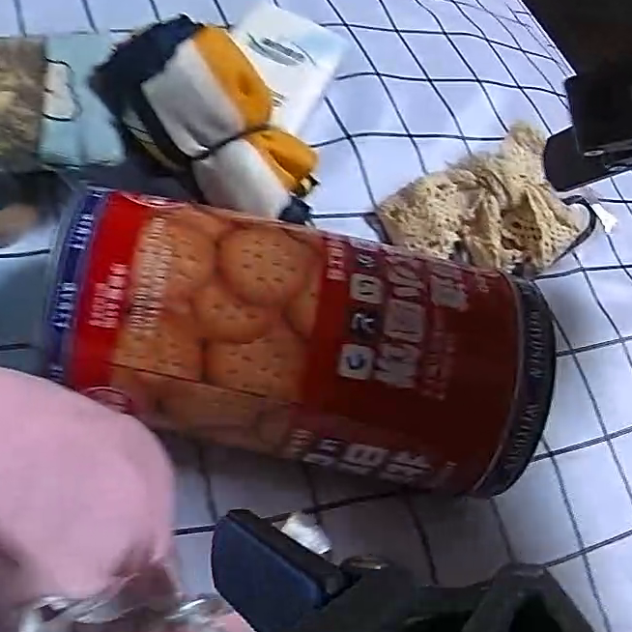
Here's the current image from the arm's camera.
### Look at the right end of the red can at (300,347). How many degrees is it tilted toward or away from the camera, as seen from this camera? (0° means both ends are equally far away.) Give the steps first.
Ends: right (547,411); left (46,288)
Axis, left to right (right, down, forward): [0.97, 0.22, 0.12]
Result: Away by 7 degrees

